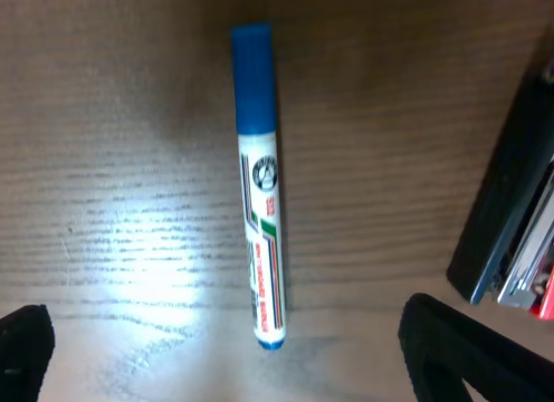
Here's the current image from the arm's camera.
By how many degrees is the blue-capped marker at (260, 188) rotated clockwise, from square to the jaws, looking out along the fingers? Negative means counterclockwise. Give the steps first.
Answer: Ends: upper (251, 24); lower (269, 349)
Axis, lower to upper (right, down, forward): [-0.04, -0.95, -0.32]
Fingers: [-0.14, -0.42, 0.90]
Result: -5
